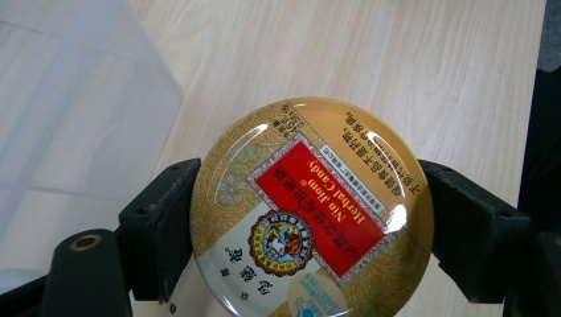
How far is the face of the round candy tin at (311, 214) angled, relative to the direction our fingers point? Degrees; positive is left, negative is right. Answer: 0
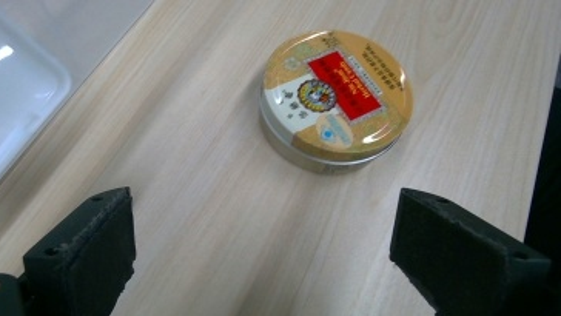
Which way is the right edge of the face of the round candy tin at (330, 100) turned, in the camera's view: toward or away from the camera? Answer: Away from the camera.
